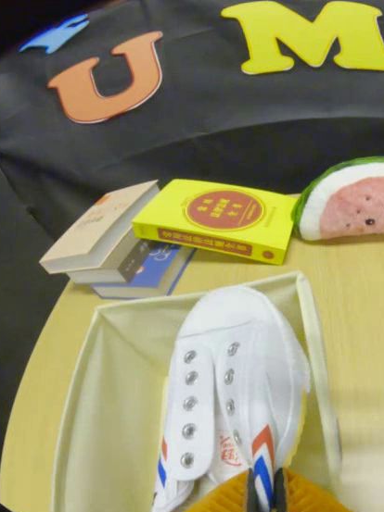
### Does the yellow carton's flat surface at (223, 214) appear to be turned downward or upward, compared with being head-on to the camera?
up

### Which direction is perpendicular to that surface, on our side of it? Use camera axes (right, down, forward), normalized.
x=-0.08, y=-0.69, z=-0.72

